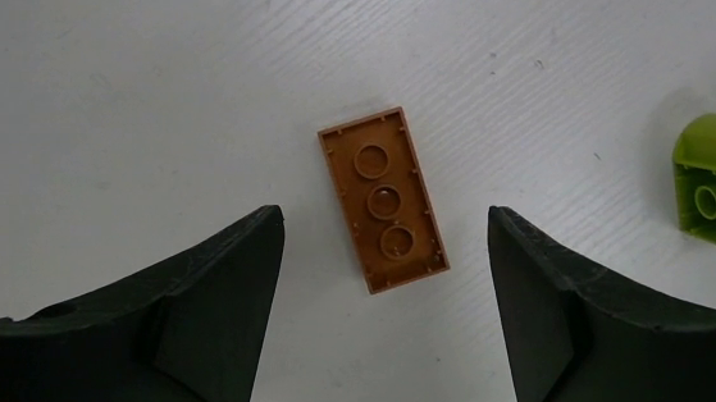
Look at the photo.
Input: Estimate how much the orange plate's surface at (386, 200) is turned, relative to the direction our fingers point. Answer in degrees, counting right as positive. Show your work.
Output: Normal (right, down, forward): (-0.05, 0.25, -0.97)
Fingers: (0.05, -0.82, 0.56)
Result: 3
